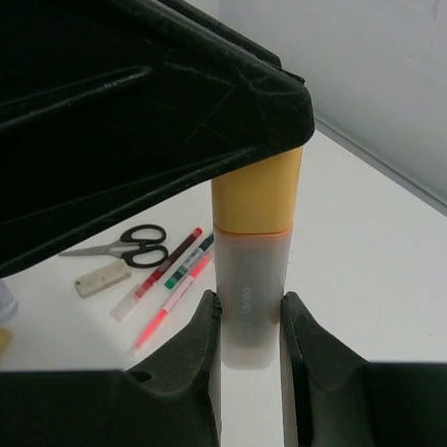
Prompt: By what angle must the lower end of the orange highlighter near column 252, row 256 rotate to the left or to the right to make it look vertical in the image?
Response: turn it 3 degrees to the right

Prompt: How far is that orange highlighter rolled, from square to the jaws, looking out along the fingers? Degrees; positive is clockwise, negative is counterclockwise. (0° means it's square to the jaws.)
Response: 3

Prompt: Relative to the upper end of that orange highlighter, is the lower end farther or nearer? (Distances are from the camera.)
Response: farther

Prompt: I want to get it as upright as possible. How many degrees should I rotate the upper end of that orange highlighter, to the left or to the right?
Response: turn it 9 degrees to the right

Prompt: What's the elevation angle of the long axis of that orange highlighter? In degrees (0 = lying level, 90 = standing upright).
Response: 75 degrees

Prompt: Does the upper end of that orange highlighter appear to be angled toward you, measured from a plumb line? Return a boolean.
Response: false

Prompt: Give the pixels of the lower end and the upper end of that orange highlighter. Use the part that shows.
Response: column 246, row 369 and column 258, row 144

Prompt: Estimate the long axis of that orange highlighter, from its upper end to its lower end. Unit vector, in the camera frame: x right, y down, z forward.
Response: (0.00, 0.80, 0.60)

